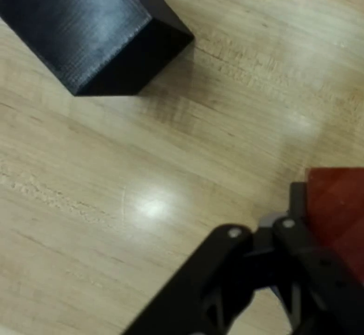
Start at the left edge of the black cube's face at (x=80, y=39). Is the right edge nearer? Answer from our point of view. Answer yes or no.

Yes

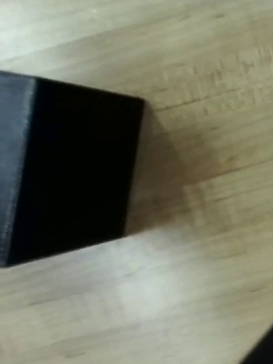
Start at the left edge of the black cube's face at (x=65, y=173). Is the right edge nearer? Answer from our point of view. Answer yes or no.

No

